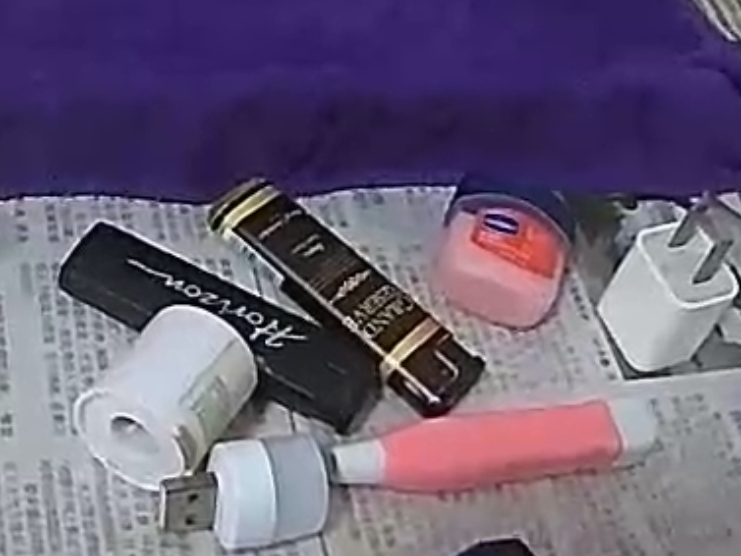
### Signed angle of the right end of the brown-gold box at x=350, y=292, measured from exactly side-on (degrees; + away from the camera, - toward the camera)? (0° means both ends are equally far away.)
-13

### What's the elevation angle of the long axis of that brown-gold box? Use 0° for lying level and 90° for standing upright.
2°

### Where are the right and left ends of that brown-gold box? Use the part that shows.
x=467, y=397 and x=230, y=189

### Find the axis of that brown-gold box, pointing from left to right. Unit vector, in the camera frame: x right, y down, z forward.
(0.75, 0.63, -0.22)

